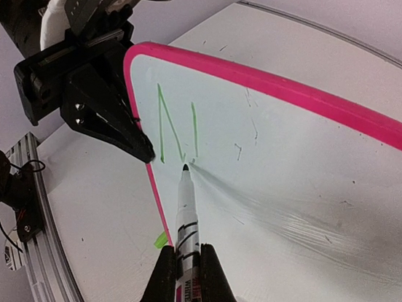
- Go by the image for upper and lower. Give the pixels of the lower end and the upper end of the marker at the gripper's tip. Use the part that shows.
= [189, 301] and [186, 164]
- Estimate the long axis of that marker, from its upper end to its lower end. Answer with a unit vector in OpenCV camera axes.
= (0.07, 0.50, -0.87)
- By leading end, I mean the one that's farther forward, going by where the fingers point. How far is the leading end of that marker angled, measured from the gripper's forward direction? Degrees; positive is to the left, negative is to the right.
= 1
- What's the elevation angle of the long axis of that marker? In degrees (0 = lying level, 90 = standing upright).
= 24 degrees
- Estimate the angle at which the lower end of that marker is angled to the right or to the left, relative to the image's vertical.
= 2 degrees right
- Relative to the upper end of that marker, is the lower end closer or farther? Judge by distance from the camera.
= closer
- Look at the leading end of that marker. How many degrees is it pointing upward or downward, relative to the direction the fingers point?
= 2 degrees down
